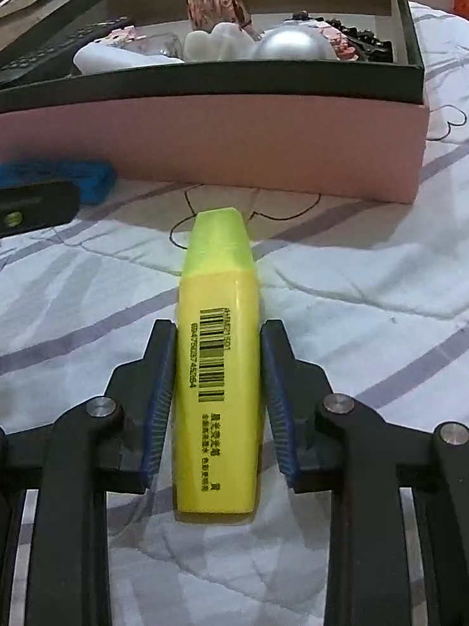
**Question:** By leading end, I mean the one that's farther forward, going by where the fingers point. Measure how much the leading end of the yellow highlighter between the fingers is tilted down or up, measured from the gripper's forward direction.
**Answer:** 40 degrees up

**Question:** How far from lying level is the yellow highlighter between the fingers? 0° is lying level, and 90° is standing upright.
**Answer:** 5 degrees

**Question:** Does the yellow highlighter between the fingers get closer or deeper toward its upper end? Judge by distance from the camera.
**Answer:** deeper

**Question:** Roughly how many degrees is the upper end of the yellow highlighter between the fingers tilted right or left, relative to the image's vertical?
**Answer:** 1 degree right

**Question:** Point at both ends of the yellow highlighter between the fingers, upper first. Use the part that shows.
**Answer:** (220, 208) and (215, 513)

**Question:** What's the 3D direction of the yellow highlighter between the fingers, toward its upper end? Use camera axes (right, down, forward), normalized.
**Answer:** x=-0.01, y=-0.91, z=0.41

